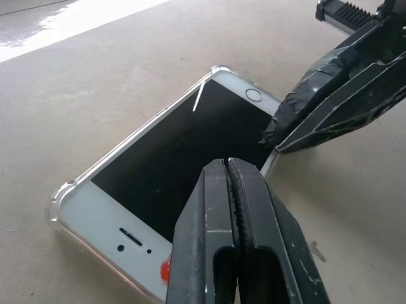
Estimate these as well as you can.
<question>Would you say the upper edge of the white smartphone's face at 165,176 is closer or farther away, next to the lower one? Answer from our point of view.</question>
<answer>Farther away.</answer>
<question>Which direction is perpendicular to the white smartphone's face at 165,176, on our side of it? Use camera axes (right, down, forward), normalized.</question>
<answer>(0.20, -0.57, -0.80)</answer>
